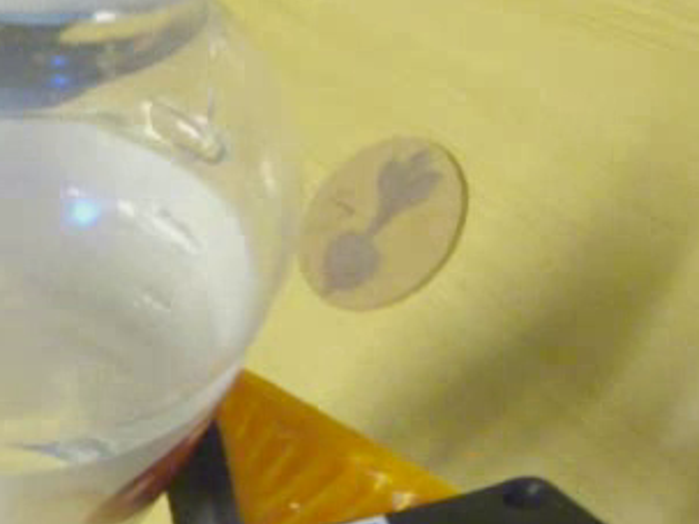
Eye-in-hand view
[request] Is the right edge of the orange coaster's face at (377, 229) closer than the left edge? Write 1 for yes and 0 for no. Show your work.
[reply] Normal (right, down, forward): [-0.56, -0.33, -0.75]
Result: 1
